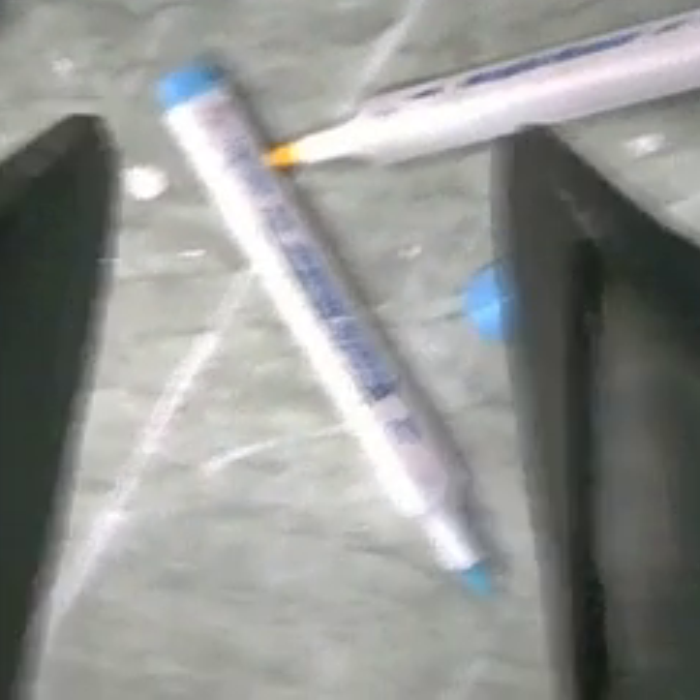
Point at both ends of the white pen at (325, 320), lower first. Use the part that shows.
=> (491, 590) and (174, 72)
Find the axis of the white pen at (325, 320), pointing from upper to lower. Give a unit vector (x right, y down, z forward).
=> x=0.53, y=0.84, z=0.06
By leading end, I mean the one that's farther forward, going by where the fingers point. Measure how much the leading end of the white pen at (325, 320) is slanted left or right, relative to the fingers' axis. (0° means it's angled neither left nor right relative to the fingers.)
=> left by 36°
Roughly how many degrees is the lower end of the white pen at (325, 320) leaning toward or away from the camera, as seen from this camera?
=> away from the camera by 2°
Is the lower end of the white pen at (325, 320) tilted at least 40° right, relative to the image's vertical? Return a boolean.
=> false
